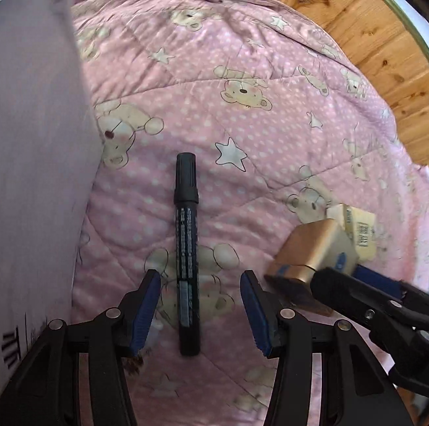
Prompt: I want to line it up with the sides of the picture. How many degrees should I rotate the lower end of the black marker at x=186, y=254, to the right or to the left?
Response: Turn it left by 1°

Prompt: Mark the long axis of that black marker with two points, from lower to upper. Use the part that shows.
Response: x=190, y=355 and x=185, y=152

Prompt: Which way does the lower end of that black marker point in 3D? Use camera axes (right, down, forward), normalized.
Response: (0.03, 0.99, -0.17)

